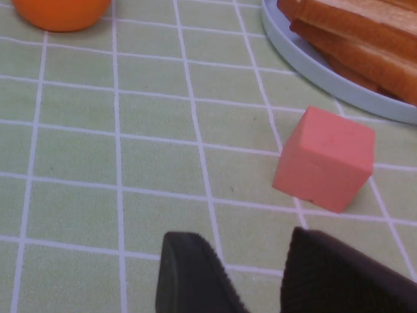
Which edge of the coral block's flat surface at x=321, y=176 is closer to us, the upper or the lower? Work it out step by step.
Normal (right, down, forward): x=-0.25, y=0.64, z=-0.73
Result: The upper edge.
